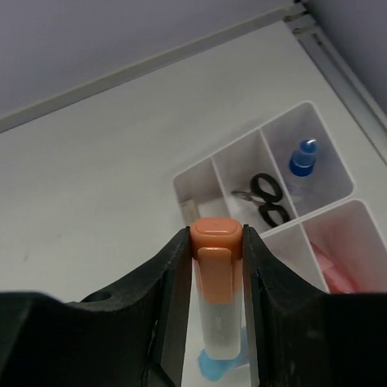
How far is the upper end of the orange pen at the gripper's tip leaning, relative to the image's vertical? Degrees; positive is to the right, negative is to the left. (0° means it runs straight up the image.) -3
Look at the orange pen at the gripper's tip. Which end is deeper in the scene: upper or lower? lower
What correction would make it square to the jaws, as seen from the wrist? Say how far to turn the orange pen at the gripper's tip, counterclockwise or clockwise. 0 deg
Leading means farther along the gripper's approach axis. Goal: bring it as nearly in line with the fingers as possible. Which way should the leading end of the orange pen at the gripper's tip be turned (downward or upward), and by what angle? turn it 75 deg down
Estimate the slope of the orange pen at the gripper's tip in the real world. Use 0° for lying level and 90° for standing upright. 55 deg
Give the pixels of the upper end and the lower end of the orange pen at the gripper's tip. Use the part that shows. 215,217 and 222,359
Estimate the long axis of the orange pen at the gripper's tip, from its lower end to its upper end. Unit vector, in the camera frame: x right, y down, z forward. x=-0.07, y=-0.82, z=-0.56
